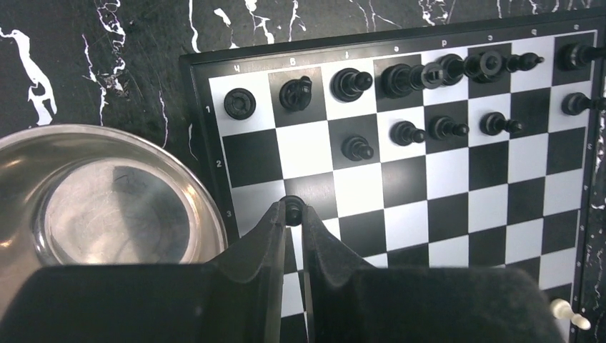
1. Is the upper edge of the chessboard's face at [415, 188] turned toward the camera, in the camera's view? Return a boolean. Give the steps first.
Normal (right, down, forward): x=0.18, y=0.21, z=-0.96
Result: true
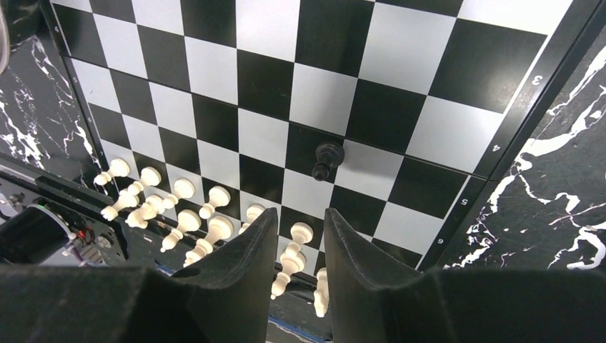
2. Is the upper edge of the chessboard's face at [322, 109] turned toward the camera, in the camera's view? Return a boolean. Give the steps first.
Normal (right, down, forward): x=-0.36, y=0.55, z=-0.75
Result: true
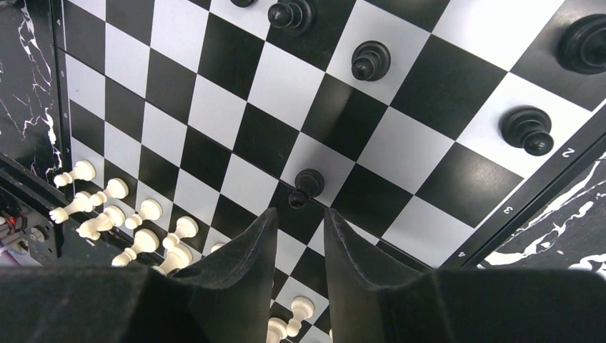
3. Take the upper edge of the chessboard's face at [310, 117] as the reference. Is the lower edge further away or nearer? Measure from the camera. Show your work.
Normal (right, down, forward): x=-0.36, y=0.42, z=-0.83
Result: further away
